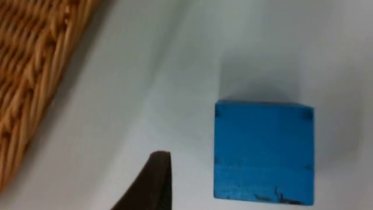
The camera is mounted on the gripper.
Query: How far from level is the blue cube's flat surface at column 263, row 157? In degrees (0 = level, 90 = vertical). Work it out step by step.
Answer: Normal (right, down, forward): (-0.15, -0.03, -0.99)
Up: (-0.14, 0.01, -0.99)
Result: 2 degrees
